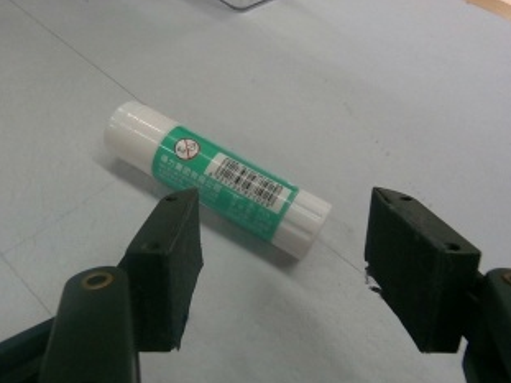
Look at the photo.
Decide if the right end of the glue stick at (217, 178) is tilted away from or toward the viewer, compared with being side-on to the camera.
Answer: Toward the viewer.
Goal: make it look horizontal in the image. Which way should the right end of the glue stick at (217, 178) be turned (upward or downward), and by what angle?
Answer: Turn it upward by 28°.
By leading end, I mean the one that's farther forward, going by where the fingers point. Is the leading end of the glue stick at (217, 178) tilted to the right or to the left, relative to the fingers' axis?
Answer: To the left.
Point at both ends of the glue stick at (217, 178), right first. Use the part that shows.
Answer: (317, 232) and (109, 120)
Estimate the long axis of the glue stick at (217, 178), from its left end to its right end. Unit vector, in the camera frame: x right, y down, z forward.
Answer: (0.87, 0.47, -0.18)
